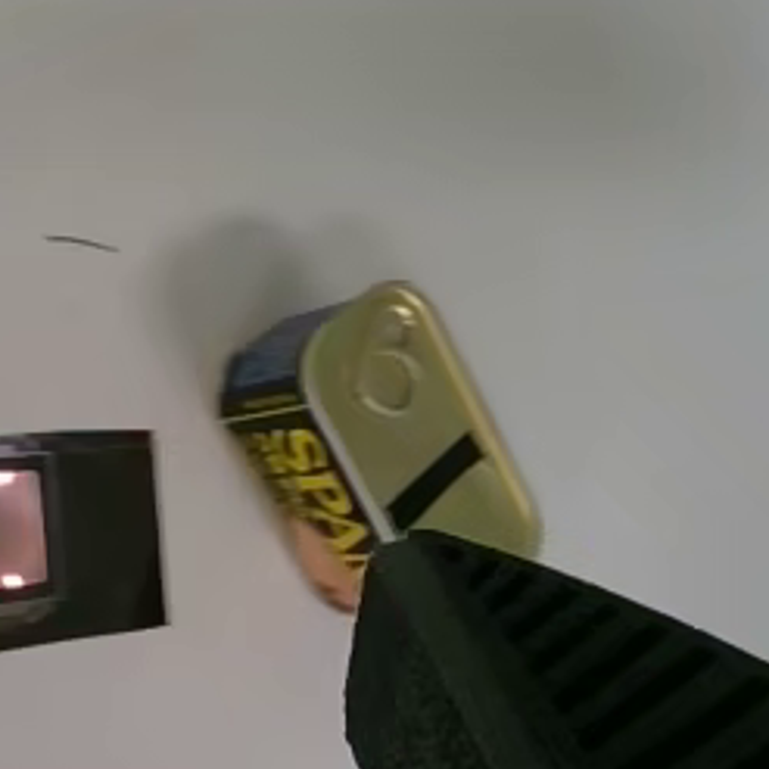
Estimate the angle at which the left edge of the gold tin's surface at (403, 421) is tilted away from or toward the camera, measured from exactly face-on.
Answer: 42° toward.
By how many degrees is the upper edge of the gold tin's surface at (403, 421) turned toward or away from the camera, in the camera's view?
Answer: 5° away.
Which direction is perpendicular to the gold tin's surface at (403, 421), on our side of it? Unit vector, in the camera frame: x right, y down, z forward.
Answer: [0.66, -0.08, -0.75]
